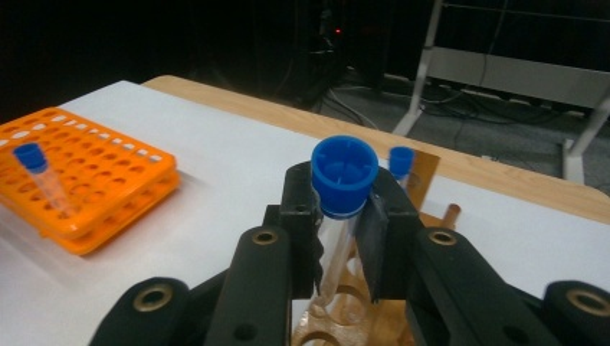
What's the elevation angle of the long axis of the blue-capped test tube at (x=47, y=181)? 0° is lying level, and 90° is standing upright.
82 degrees.
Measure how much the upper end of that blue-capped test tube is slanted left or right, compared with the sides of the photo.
33 degrees left.
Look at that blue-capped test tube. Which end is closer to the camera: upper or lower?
Upper.
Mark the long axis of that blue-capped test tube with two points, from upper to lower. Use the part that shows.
(x=23, y=144) and (x=69, y=216)
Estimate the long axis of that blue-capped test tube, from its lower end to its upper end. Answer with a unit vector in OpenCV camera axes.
[0.11, -0.72, -0.68]
